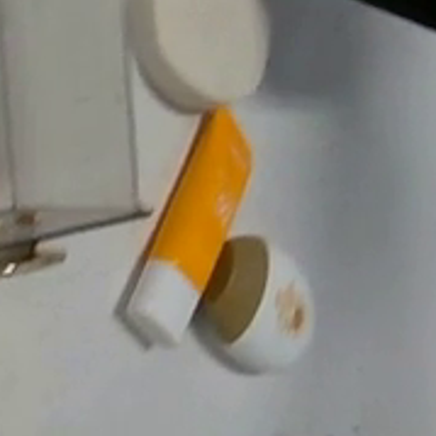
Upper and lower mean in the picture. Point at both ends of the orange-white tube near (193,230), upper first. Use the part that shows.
(238,111) and (149,343)

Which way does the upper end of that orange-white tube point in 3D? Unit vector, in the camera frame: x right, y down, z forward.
[0.28, -0.82, 0.50]

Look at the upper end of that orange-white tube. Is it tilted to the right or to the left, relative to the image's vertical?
Right

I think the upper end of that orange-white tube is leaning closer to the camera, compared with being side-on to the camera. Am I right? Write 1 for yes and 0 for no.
0

